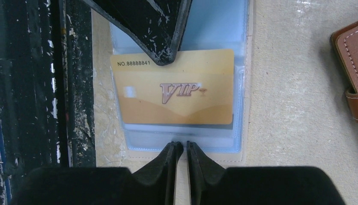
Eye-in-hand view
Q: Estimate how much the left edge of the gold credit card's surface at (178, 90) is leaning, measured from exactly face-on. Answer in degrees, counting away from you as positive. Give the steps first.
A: Normal (right, down, forward): x=-0.23, y=0.36, z=-0.91
Result: 14
